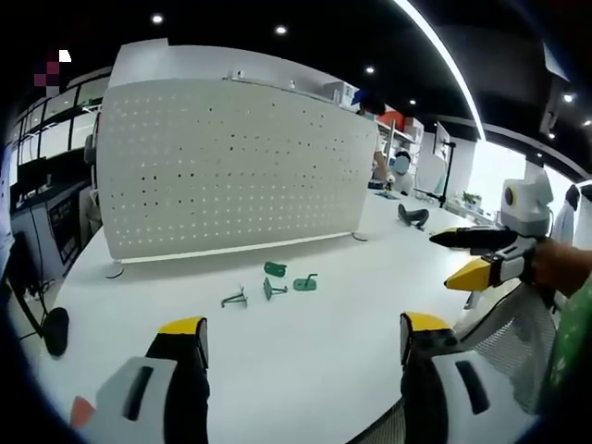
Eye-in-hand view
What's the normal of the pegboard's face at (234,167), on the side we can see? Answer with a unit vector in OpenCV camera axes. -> x=0.49, y=0.36, z=-0.79
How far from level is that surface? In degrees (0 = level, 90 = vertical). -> 90 degrees
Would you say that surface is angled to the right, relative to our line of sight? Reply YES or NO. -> YES
